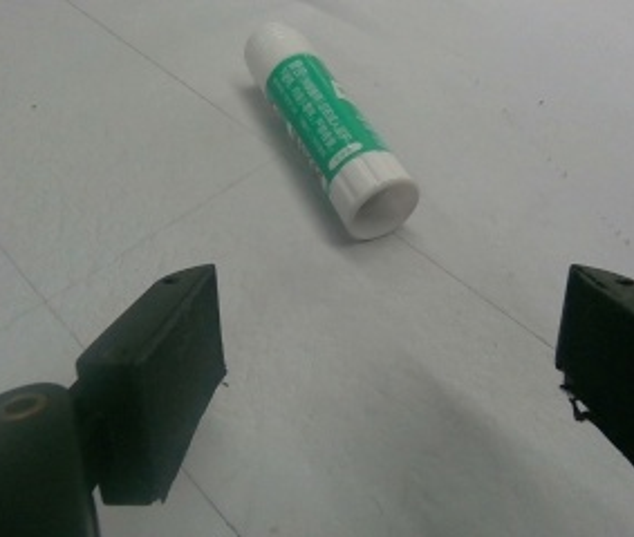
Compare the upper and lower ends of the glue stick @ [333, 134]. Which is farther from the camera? Upper
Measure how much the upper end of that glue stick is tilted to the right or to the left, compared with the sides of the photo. 36 deg left
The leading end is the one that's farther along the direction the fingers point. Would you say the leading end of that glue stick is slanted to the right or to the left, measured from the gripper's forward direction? Left
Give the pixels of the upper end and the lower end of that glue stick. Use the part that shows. [257, 30] and [401, 228]
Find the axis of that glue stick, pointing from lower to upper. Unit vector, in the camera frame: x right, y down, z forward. x=-0.44, y=-0.76, z=0.48
